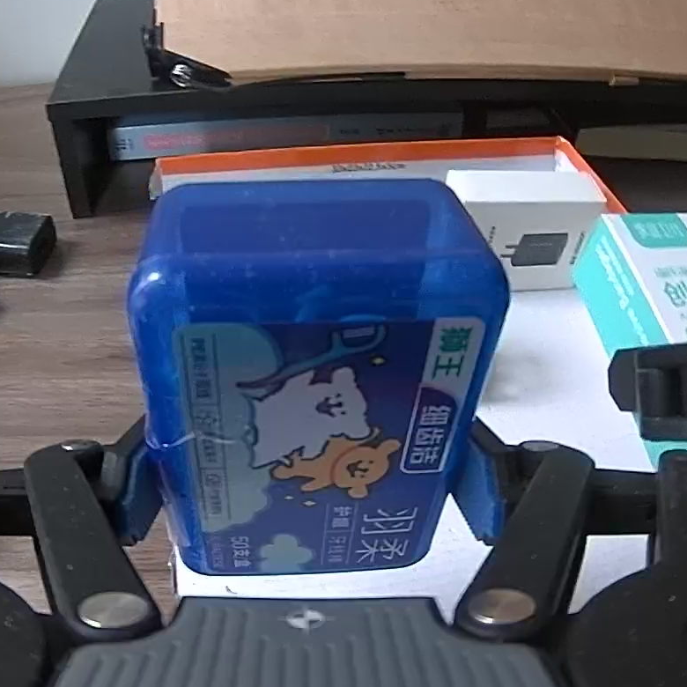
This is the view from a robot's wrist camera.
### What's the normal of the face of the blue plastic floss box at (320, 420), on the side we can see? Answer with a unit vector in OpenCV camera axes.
x=0.13, y=0.63, z=-0.76

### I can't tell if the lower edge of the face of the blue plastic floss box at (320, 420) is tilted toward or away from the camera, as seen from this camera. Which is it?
Away from the camera.

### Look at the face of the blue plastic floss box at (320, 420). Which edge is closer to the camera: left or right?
The left edge.

